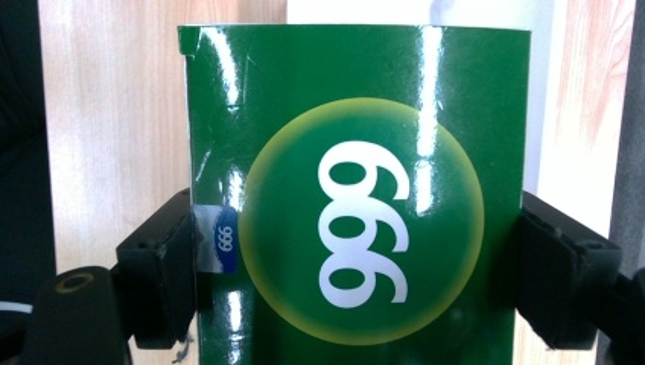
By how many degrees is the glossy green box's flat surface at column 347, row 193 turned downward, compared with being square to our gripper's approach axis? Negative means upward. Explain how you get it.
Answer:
Normal (right, down, forward): [0.03, 0.12, -0.99]
Fingers: [-0.01, -0.30, 0.96]
Result: -10
